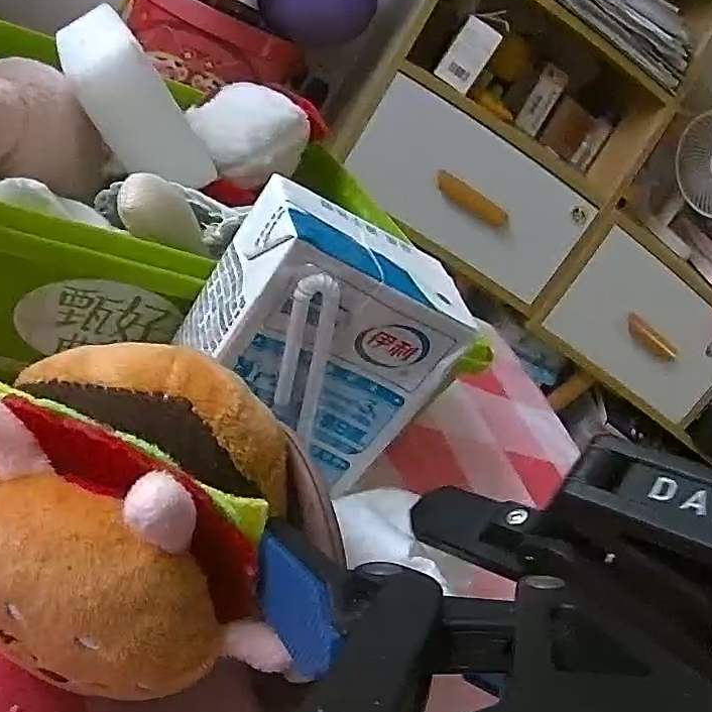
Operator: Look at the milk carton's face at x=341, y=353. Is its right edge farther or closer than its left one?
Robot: Farther
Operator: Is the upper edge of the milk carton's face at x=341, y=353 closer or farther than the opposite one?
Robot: Closer
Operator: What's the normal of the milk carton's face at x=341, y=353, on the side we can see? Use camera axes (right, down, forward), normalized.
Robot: (0.23, 0.59, -0.78)
